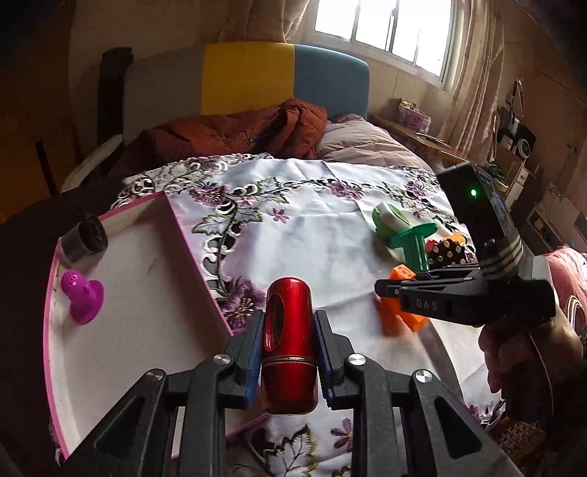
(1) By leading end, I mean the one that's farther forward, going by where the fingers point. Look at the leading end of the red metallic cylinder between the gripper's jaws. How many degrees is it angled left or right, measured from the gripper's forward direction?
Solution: right by 1 degree
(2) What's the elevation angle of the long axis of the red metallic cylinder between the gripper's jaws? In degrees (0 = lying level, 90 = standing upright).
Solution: 2 degrees
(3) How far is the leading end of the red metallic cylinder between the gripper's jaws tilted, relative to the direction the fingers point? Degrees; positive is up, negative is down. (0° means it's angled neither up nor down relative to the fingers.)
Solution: 33
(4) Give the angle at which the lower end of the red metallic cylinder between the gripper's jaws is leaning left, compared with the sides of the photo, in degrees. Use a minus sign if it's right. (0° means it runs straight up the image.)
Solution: 0
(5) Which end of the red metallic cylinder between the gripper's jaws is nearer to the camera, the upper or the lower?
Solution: lower
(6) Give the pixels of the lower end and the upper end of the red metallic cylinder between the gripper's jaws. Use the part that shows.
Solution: column 289, row 414 and column 289, row 277
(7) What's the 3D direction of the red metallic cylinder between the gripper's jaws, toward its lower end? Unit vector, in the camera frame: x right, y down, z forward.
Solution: [0.01, 0.69, -0.72]
